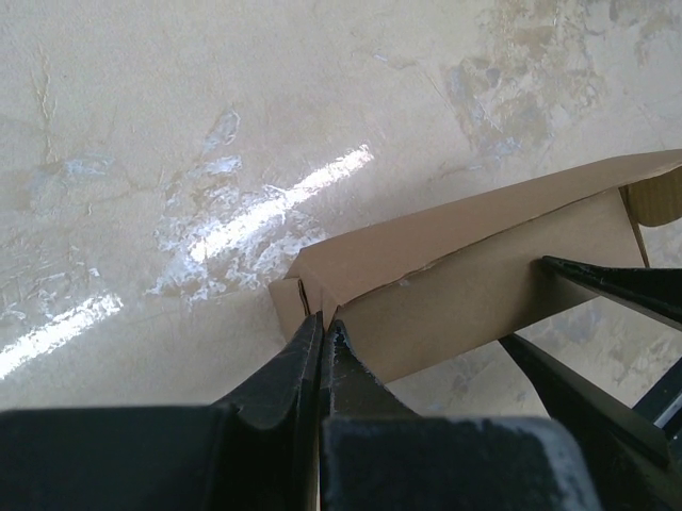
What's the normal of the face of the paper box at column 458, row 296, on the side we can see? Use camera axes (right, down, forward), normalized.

(0.30, 0.00, -0.96)

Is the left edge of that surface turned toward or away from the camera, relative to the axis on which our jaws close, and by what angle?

17 degrees toward the camera

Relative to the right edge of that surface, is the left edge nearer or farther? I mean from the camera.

nearer

